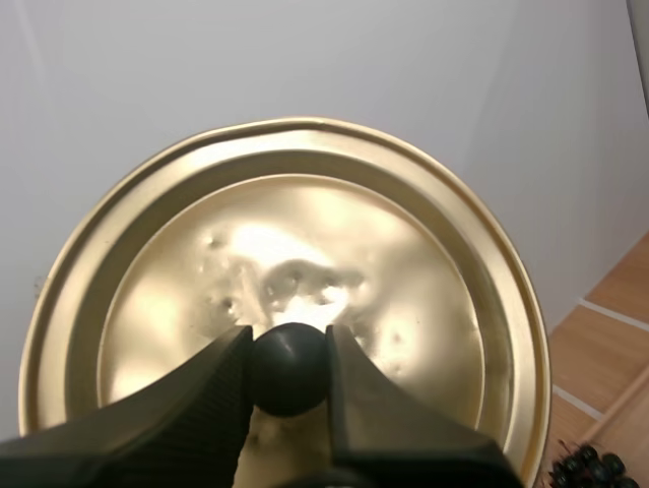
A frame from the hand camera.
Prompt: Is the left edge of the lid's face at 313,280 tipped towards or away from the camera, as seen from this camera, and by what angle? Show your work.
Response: Normal (right, down, forward): [0.02, -0.19, -0.98]
Result: 0°

